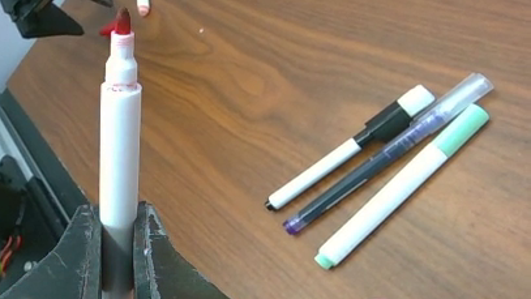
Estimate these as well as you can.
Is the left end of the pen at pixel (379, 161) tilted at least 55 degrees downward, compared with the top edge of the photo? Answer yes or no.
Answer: No.
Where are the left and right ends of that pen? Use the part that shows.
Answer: (287, 231) and (486, 79)
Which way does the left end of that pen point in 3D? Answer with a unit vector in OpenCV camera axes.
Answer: (-0.75, 0.65, 0.15)
